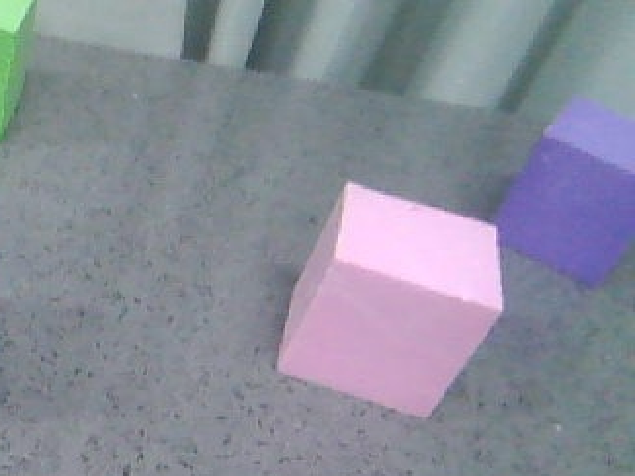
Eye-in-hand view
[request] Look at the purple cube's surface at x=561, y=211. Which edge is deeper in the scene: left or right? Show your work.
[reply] Normal (right, down, forward): x=-0.38, y=0.38, z=-0.84
Result: left
